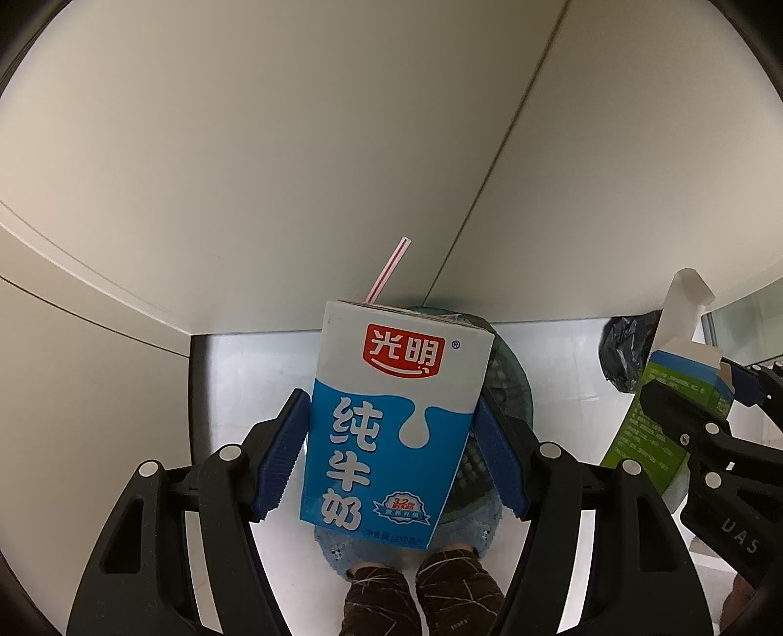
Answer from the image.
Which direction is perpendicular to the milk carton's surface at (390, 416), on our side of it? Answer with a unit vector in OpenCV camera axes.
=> x=-0.07, y=-0.08, z=-0.99
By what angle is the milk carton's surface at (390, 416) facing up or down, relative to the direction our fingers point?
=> Up by 19°.
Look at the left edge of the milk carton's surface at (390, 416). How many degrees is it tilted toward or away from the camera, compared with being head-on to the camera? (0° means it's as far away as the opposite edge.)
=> Away by 4°.
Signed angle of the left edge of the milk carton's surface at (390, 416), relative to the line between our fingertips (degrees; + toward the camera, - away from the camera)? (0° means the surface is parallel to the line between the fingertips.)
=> -5
